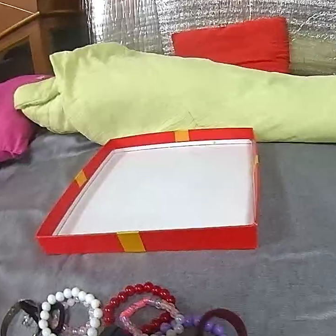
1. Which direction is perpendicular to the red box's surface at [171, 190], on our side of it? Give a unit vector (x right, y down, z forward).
x=-0.19, y=-0.87, z=-0.45
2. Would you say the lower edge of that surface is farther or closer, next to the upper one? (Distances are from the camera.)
closer
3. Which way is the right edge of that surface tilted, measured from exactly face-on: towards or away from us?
towards
